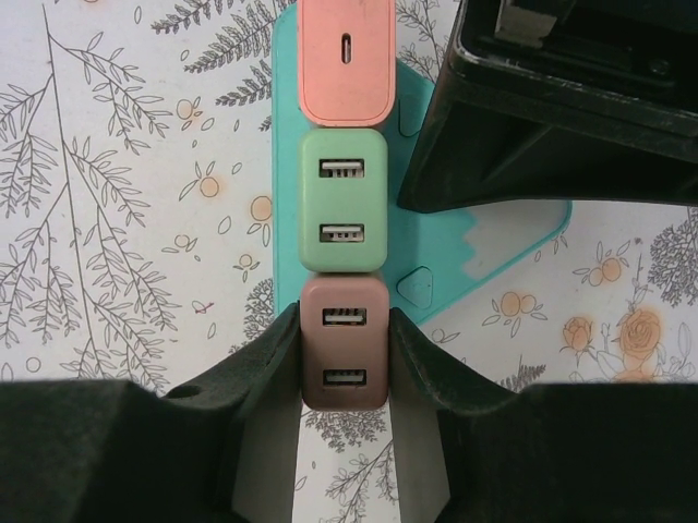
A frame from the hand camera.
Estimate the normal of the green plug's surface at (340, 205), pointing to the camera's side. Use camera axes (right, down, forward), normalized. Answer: x=0.00, y=0.10, z=-0.99
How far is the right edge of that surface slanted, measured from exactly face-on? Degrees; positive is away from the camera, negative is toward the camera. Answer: -1
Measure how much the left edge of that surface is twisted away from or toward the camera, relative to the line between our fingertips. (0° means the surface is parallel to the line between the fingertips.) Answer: 0 degrees
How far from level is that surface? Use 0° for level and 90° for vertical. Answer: 10 degrees
